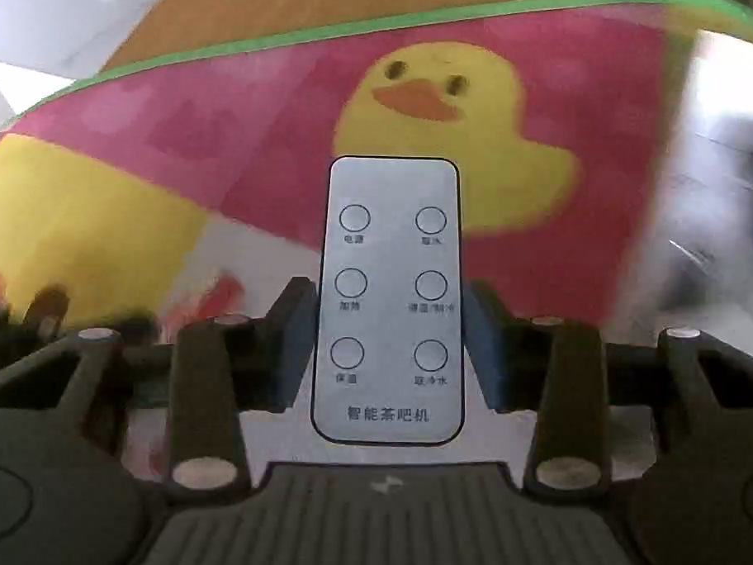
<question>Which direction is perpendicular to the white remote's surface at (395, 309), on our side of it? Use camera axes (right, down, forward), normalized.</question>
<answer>[-0.03, -0.32, -0.95]</answer>
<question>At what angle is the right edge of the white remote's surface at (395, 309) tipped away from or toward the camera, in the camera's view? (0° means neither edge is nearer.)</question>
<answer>0 deg</answer>
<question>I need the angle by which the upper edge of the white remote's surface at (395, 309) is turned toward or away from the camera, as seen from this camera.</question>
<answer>16 deg away</answer>
